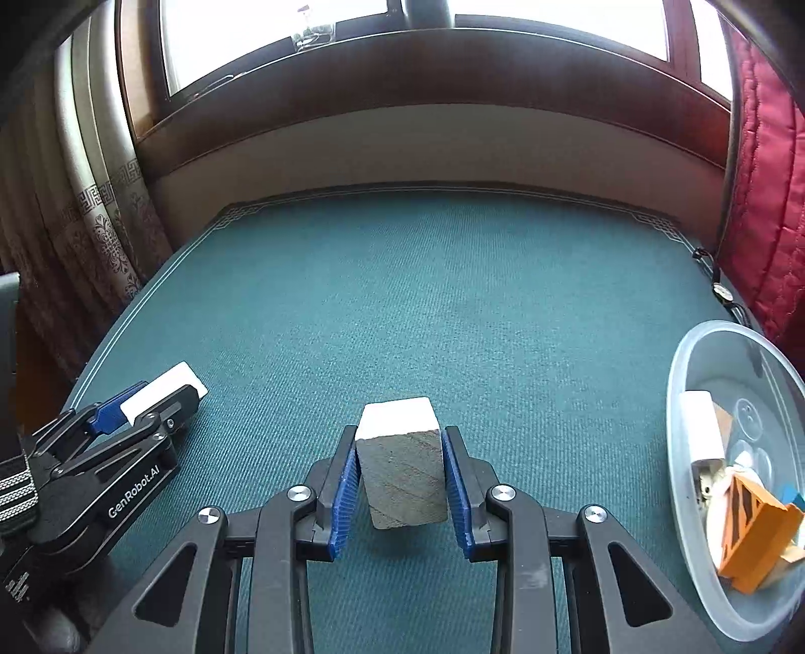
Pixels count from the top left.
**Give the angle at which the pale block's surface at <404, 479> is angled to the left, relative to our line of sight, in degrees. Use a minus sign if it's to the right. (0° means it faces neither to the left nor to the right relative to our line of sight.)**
-2

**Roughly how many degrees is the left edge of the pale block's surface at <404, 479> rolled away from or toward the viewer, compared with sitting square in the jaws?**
2 deg toward the viewer.

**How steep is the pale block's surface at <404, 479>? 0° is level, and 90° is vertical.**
44 deg.

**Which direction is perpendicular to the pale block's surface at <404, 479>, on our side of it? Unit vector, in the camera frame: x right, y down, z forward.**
x=0.02, y=-0.02, z=-1.00

